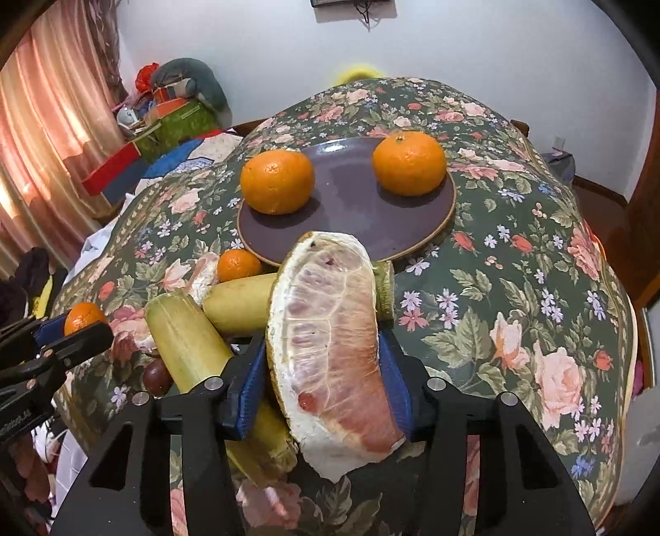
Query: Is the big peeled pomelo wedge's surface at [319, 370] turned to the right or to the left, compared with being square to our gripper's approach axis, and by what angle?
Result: 13° right
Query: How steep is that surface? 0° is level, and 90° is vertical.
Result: 26°
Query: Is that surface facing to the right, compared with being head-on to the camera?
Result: Yes
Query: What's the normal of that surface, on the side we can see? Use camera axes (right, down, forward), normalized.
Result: [0.21, -0.39, -0.90]
